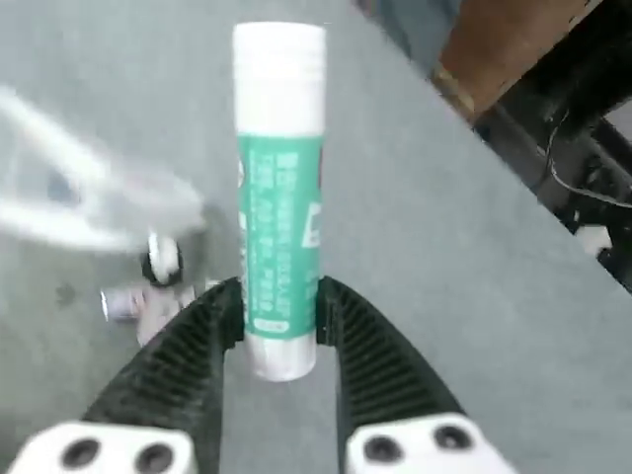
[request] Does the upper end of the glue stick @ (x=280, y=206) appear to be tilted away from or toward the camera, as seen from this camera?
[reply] Toward the camera.
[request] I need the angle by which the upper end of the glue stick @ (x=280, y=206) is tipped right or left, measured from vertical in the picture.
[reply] 0°.
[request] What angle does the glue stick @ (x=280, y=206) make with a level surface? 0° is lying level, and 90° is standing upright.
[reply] 37°.
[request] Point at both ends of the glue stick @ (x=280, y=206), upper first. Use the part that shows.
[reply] (x=280, y=22) and (x=279, y=381)
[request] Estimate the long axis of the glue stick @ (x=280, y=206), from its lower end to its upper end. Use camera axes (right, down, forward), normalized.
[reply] x=0.02, y=-0.95, z=-0.30
